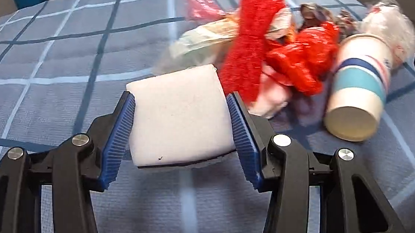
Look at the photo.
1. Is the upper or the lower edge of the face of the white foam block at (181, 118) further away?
the upper edge
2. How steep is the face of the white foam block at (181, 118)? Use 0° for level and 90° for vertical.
18 deg
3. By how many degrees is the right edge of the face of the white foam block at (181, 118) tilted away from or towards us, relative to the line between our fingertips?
7 deg towards us
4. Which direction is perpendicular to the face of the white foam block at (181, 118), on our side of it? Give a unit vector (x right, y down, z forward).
x=0.00, y=-0.30, z=-0.95
